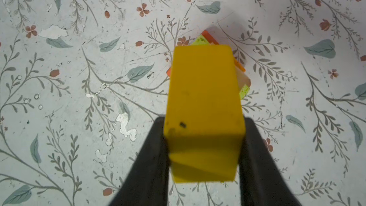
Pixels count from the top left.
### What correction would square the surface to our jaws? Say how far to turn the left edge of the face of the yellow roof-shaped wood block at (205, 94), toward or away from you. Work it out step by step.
Normal (right, down, forward): (-0.09, -0.54, -0.84)
Line between the fingertips: (1.00, 0.01, -0.08)
Result: turn it 2° toward me

